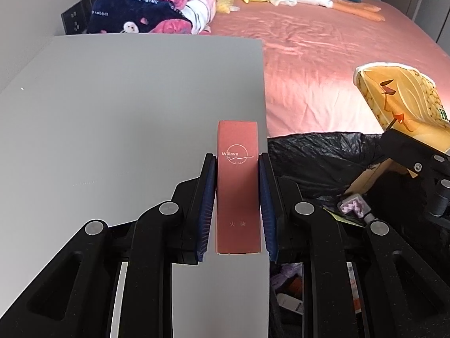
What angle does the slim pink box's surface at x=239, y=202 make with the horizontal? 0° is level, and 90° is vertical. 22 deg
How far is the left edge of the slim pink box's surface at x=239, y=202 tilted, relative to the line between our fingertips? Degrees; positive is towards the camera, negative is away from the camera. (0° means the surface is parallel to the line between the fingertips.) 3
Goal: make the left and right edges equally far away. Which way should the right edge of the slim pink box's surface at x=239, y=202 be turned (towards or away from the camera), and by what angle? Turn it 4 deg towards the camera
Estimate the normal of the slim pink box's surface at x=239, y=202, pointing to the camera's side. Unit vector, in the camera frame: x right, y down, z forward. (0.02, -0.17, -0.98)
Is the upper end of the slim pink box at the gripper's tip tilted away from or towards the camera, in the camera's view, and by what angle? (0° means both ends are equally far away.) 6 deg away from the camera
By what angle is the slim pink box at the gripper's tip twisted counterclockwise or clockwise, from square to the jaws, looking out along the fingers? 1 deg clockwise
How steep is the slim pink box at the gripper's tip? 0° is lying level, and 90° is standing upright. 22 deg
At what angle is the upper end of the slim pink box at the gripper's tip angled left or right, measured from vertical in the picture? 0 deg
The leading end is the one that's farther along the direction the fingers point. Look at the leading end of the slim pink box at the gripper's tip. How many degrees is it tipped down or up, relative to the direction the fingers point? 50 deg up
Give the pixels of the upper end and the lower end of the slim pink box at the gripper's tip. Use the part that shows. x=239, y=120 and x=238, y=254
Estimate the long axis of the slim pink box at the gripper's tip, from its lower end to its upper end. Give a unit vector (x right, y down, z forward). (0.02, -0.98, 0.18)
